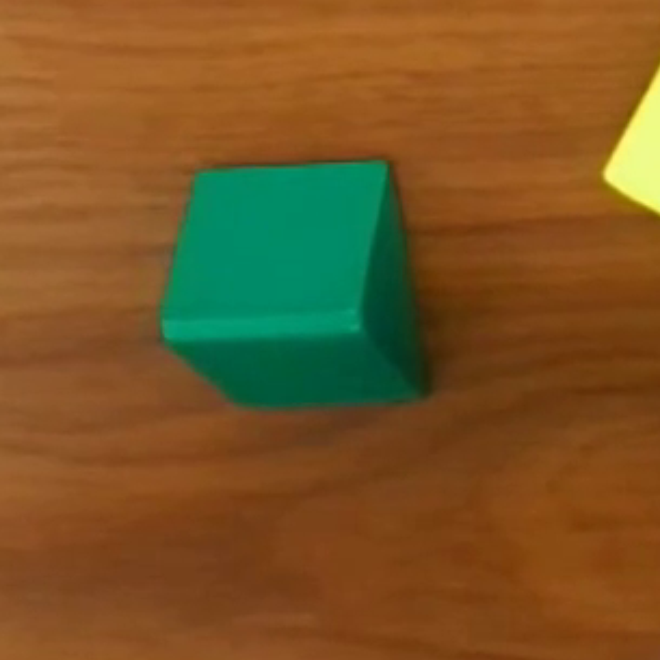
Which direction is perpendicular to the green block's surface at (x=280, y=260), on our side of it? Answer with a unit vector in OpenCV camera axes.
x=-0.40, y=-0.48, z=-0.78
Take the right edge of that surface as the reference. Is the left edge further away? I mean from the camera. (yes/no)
yes
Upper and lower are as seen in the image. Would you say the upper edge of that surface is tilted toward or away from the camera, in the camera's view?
away
